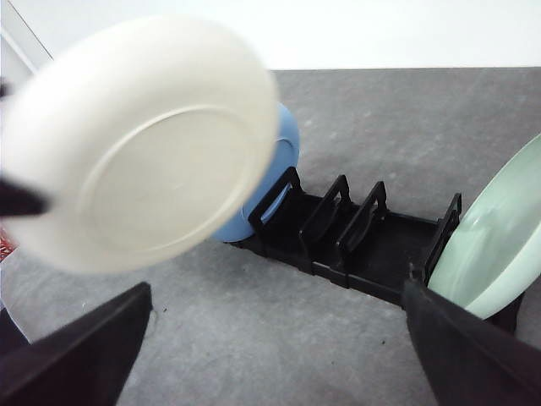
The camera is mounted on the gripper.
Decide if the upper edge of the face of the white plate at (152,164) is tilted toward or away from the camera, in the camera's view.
Toward the camera
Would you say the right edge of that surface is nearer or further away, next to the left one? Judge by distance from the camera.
Further away
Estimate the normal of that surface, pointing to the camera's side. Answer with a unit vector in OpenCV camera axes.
[0.60, 0.55, -0.57]
